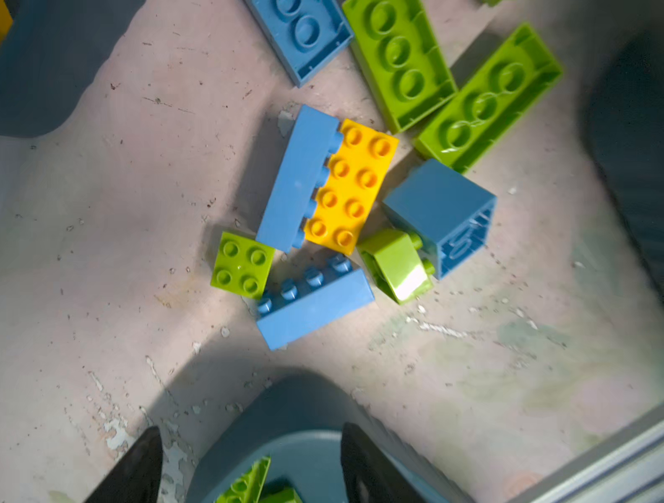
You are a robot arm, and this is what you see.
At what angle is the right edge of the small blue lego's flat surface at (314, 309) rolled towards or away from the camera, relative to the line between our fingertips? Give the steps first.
Normal (right, down, forward): [0.21, 0.19, -0.96]
Line between the fingertips: [0.96, 0.01, 0.29]
Result: Towards the camera by 4 degrees.

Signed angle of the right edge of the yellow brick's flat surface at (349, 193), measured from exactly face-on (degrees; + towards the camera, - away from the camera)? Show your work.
Normal (right, down, forward): [0.23, 0.21, -0.95]
Result: -16

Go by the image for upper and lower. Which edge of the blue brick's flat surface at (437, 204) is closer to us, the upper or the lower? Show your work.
Normal (right, down, forward): [-0.33, -0.36, -0.87]
Result: The lower edge.

